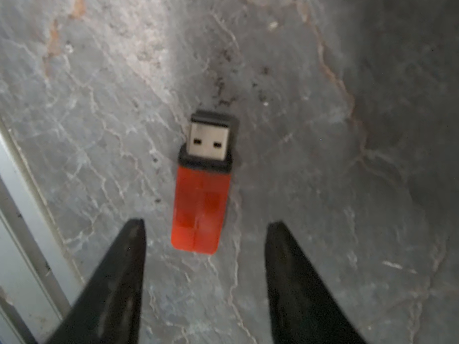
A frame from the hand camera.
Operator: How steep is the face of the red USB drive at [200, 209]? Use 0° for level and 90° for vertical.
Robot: 2 deg
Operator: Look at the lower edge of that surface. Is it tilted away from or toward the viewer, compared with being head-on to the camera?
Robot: Away
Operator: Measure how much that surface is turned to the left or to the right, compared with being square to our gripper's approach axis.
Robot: Left by 3 deg
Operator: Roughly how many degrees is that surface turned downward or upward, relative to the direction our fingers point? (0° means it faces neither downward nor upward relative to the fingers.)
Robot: 0 deg
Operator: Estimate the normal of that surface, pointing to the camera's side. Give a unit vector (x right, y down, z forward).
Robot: x=-0.02, y=0.71, z=-0.70
